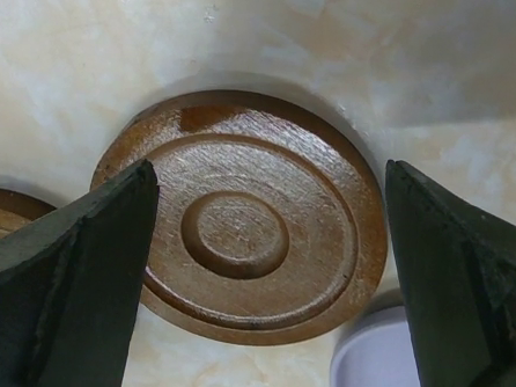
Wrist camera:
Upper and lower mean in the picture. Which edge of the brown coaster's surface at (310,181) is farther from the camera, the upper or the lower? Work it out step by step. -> Normal (right, down, forward): x=-0.16, y=0.56, z=-0.81
Result: Lower.
